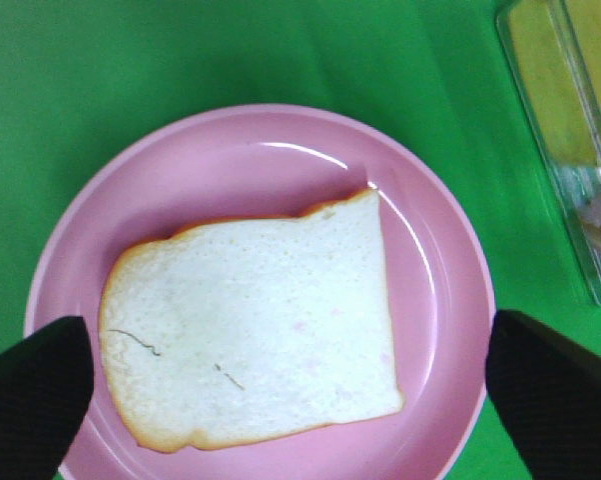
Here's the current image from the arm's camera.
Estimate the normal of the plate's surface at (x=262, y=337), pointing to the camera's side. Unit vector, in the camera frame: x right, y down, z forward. x=0.18, y=0.11, z=-0.98
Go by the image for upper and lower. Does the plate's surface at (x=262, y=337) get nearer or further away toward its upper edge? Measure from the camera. nearer
